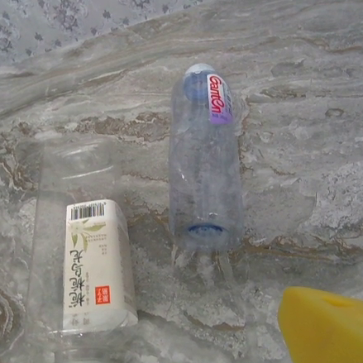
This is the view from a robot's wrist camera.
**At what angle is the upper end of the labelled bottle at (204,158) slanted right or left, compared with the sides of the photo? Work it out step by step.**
Ends: upper (199,63); lower (208,251)
Result: left by 3°

